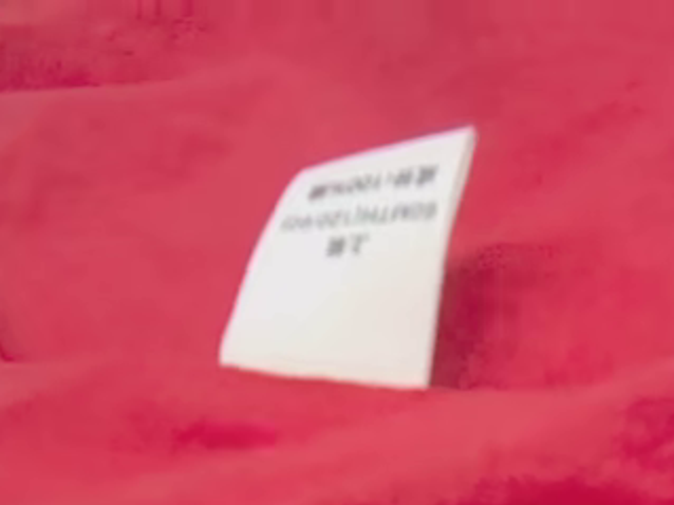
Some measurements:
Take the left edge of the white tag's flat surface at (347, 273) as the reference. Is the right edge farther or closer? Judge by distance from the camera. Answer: closer
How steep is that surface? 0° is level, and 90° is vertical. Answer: 22 deg
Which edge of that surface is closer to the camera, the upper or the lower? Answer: the lower edge
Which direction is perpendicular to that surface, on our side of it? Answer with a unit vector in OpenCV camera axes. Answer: (-0.51, -0.51, -0.69)
